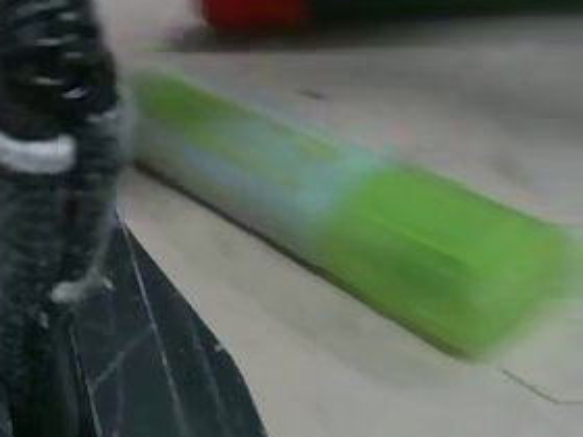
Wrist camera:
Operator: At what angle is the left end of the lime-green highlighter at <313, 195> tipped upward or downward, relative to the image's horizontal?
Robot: 27 degrees upward
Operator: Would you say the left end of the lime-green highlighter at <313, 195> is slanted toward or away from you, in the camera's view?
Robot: Away from me
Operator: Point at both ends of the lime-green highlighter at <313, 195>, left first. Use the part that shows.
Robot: <122, 98> and <546, 314>
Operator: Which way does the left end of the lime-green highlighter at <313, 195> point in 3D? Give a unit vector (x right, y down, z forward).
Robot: (-0.69, -0.41, 0.60)
